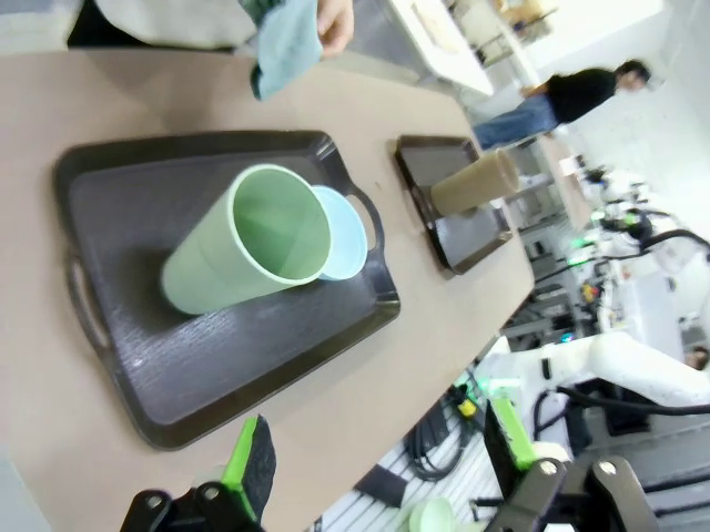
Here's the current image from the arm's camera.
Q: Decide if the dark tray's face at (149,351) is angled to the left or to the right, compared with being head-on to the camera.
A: right
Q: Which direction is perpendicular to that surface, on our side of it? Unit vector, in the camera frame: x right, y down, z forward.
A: (0.70, -0.29, -0.66)
